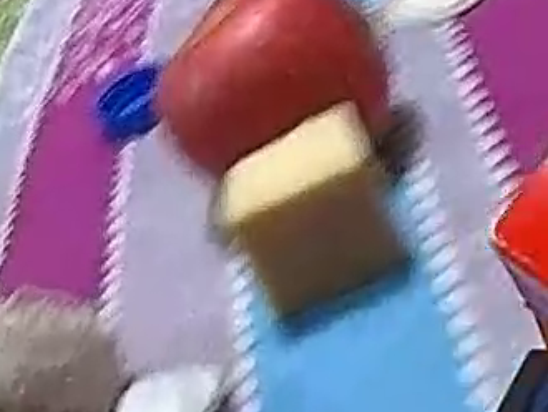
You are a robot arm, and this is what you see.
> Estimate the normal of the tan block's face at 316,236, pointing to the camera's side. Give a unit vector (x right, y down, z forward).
(0.06, 0.54, -0.84)
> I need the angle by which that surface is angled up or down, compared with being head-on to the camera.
Down by 35°
